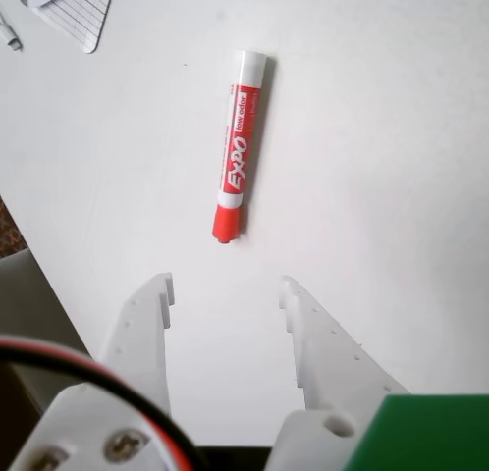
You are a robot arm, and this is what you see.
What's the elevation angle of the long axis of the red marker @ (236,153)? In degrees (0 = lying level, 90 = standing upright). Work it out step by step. Ends: upper (251,51); lower (223,242)
Axis, lower to upper (right, down, forward): [0.16, -0.87, -0.46]
Up: [-0.44, 0.35, -0.83]
Result: 0 degrees.
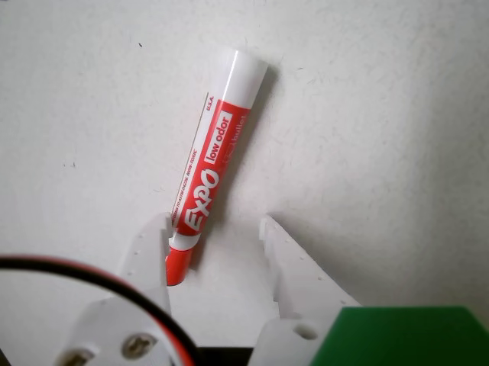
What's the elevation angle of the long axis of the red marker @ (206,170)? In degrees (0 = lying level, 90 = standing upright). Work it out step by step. Ends: lower (168,284); upper (245,54)
Axis, upper to lower (right, down, forward): [-0.35, 0.84, 0.41]
Up: [-0.27, 0.32, -0.91]
Result: 1 degree.
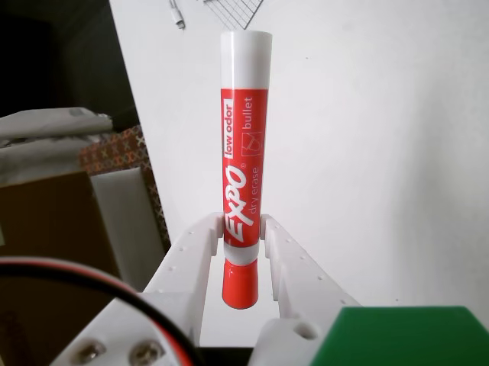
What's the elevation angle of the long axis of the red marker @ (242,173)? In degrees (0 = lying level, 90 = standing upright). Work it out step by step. Ends: lower (240,308); upper (245,30)
Axis, upper to lower (right, down, forward): [-0.02, 0.92, 0.39]
Up: [-0.59, 0.24, -0.77]
Result: 4 degrees.
